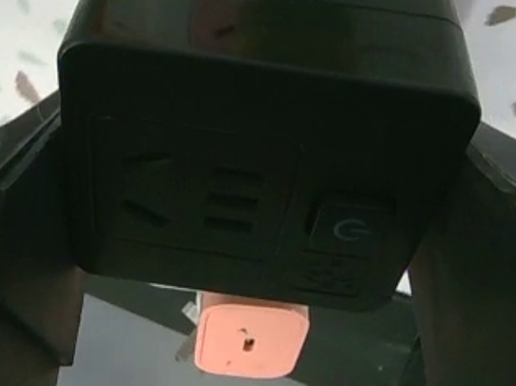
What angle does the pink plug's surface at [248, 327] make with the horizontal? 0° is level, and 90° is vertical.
21 deg.
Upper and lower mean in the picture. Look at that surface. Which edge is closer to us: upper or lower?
Upper.
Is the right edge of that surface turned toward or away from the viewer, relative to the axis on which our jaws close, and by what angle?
1 deg away.
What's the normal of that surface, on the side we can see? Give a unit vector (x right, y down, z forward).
(0.01, 0.77, -0.64)
